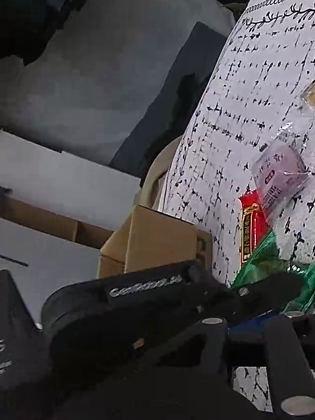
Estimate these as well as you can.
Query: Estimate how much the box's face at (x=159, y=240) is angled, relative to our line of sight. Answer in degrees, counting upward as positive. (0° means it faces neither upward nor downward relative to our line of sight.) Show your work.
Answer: Normal (right, down, forward): [0.34, -0.43, -0.84]
Result: 24
